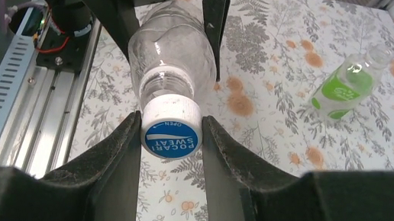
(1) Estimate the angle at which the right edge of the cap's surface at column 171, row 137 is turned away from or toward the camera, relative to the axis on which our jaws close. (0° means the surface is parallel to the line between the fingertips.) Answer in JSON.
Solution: {"direction": "away", "degrees": 1}
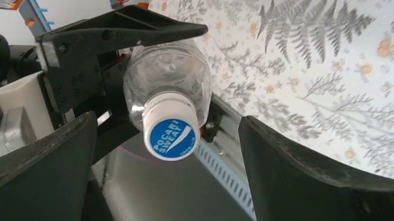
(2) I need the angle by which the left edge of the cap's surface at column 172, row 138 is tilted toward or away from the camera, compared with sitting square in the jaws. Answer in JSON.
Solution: {"direction": "toward", "degrees": 4}
